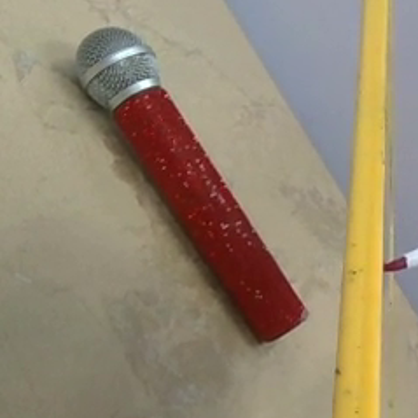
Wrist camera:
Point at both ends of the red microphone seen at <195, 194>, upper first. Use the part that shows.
<89, 34> and <287, 332>
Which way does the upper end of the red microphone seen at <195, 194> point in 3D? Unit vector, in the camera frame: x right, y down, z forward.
[-0.53, -0.84, 0.09]
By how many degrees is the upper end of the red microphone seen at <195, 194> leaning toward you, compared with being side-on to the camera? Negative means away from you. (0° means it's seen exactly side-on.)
-7
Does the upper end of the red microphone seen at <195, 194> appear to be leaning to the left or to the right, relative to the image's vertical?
left
